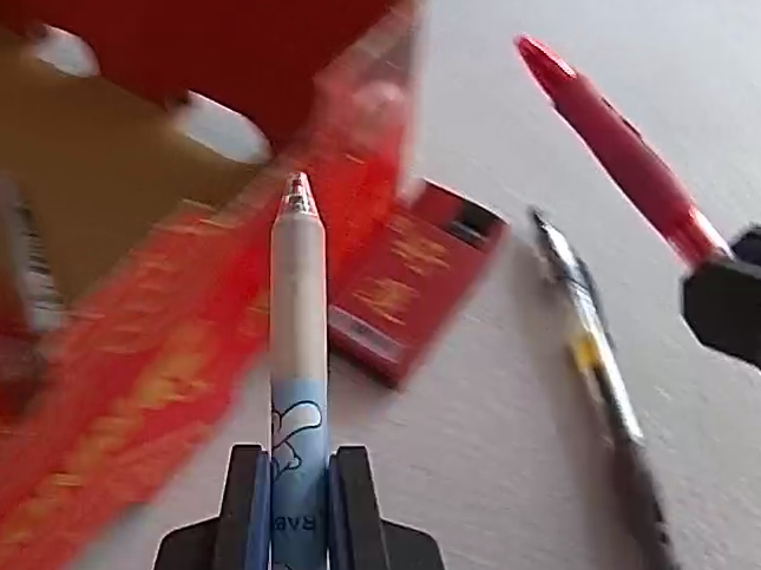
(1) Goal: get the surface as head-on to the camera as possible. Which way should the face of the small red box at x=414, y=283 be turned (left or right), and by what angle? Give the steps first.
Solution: Normal (right, down, forward): [0.05, -0.57, -0.82]
Result: Turn it left by 6°
